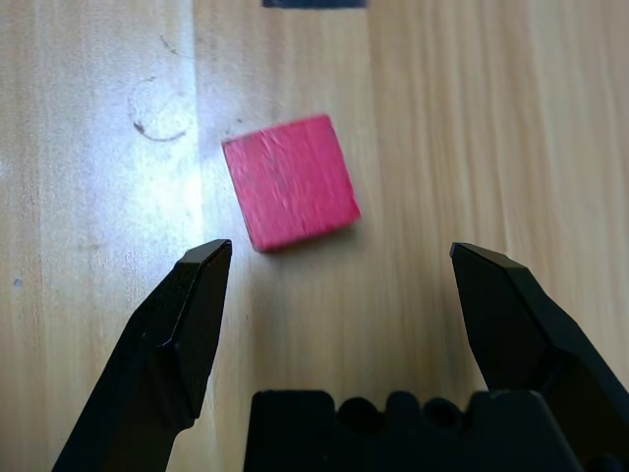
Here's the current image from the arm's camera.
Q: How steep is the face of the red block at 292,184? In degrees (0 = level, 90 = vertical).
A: 1 deg
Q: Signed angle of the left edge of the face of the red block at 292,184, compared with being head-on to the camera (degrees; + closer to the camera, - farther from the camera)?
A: 2
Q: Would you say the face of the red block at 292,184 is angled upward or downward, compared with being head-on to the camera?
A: up
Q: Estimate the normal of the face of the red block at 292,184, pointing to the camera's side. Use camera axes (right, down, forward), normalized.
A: x=0.08, y=-0.09, z=-0.99
